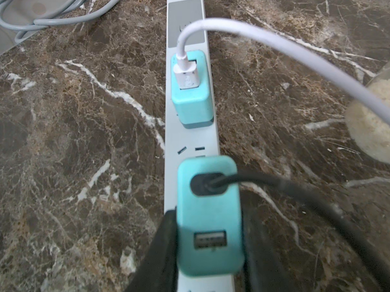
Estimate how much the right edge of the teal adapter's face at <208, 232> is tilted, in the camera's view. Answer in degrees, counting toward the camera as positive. 1
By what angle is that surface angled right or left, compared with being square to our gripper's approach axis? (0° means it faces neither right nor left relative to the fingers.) 0 degrees
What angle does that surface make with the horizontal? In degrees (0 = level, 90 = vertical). 13 degrees
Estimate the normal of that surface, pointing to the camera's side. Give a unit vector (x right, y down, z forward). x=-0.08, y=-0.10, z=-0.99
